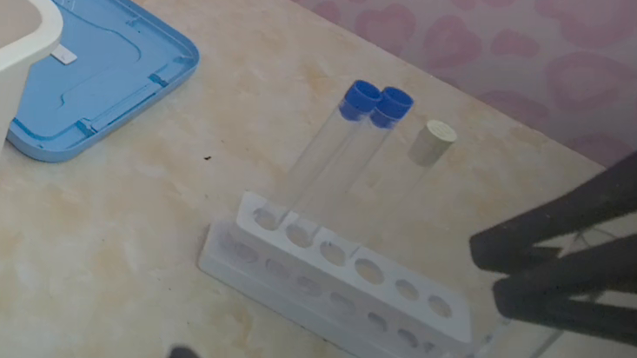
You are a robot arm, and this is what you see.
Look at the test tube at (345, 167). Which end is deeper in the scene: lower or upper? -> lower
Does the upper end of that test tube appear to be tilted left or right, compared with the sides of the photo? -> right
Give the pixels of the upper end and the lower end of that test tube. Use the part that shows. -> (403, 91) and (289, 240)
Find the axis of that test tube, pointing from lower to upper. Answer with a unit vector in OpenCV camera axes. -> x=0.47, y=-0.65, z=-0.60
